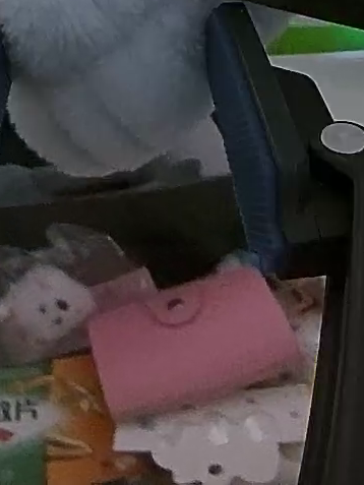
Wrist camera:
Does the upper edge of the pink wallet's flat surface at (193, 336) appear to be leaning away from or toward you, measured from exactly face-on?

Away from me

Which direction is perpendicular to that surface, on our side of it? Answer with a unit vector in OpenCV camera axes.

x=-0.15, y=-0.59, z=-0.79

